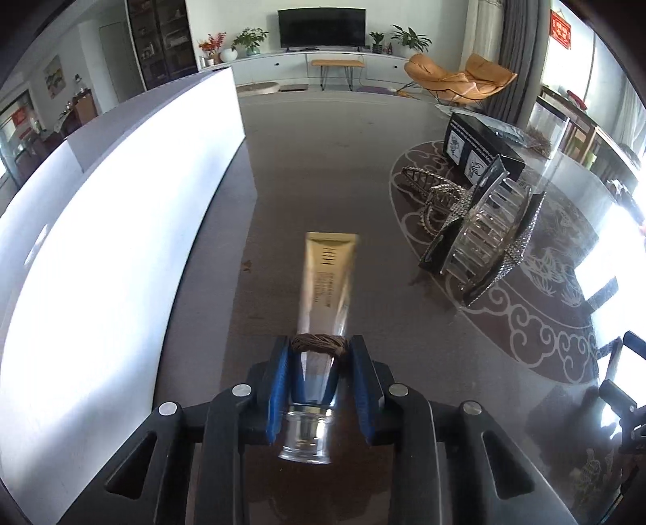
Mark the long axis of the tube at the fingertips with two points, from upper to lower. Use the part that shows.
(x=332, y=231) and (x=302, y=462)
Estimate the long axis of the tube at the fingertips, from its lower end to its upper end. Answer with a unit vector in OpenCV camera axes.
(0.11, -0.76, 0.64)
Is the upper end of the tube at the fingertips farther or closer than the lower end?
farther
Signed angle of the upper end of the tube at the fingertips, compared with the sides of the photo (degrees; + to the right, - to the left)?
7
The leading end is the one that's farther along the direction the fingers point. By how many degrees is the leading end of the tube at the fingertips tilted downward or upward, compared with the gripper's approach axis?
up by 39°
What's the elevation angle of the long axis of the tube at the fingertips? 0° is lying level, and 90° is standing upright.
4°
